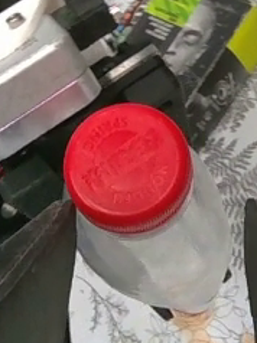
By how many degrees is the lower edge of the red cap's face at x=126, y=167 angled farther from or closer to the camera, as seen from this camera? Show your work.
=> Normal (right, down, forward): (-0.22, -0.40, -0.89)
Result: Closer by 25 degrees
